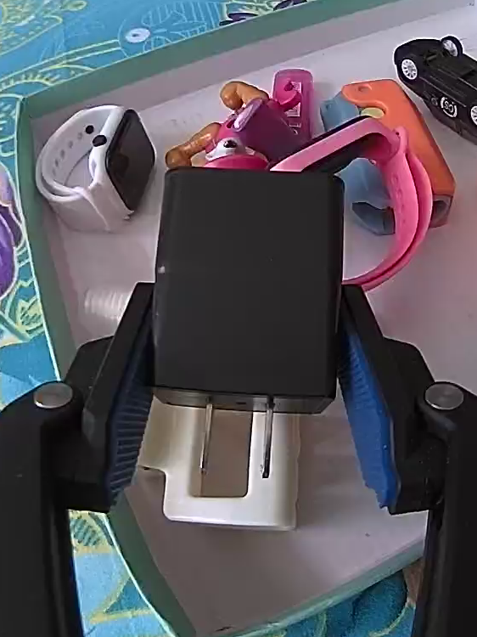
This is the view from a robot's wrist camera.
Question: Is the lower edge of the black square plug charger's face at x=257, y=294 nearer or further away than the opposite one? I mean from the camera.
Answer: Nearer.

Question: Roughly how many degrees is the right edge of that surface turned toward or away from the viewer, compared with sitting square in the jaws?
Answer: 1 degree toward the viewer.

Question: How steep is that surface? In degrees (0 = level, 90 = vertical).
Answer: 13 degrees.

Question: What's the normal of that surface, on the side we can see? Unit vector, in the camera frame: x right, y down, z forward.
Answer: (-0.01, -0.24, -0.97)

